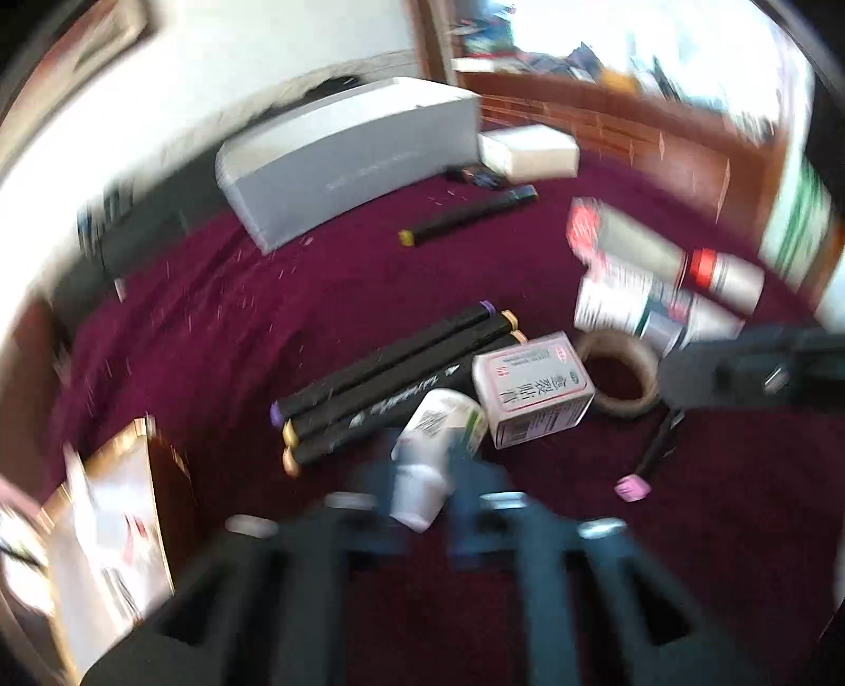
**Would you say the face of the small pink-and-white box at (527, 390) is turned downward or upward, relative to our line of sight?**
up

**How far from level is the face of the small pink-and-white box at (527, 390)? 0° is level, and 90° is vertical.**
3°

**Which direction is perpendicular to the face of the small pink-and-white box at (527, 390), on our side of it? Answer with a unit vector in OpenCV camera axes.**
(-0.18, -0.59, -0.79)

